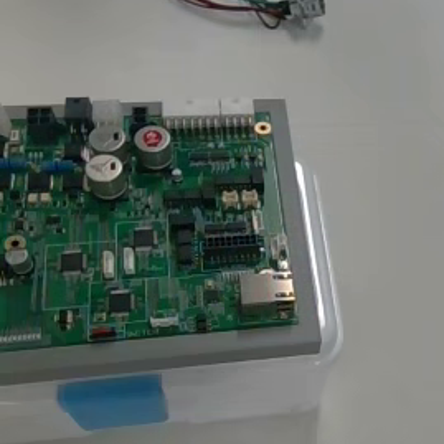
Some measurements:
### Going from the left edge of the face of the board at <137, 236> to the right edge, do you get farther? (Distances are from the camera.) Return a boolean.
false

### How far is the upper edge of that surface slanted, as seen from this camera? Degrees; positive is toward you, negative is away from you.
-34

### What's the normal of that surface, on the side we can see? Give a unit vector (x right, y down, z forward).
[-0.08, -0.58, -0.81]

